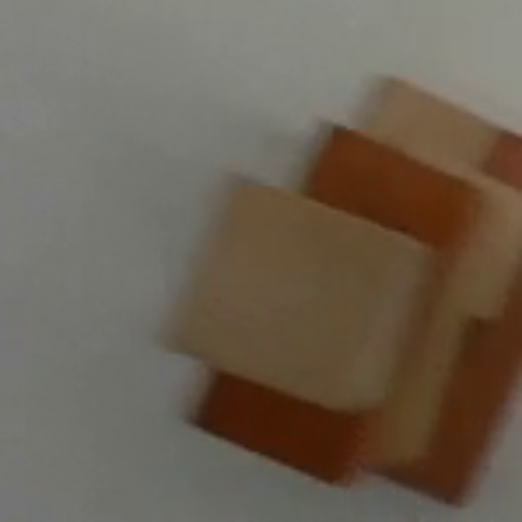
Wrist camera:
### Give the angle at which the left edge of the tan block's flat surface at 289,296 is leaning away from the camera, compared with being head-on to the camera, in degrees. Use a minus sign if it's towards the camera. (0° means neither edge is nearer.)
10

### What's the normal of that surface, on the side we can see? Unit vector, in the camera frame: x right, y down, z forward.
[-0.19, -0.05, -0.98]

